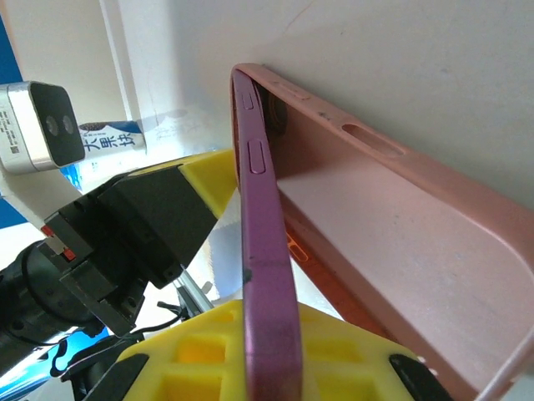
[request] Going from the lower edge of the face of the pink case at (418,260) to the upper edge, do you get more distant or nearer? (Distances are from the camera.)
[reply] Nearer
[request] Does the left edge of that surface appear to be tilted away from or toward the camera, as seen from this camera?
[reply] Away from the camera
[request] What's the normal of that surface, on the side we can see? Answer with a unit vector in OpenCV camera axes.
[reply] [-0.86, 0.26, -0.43]
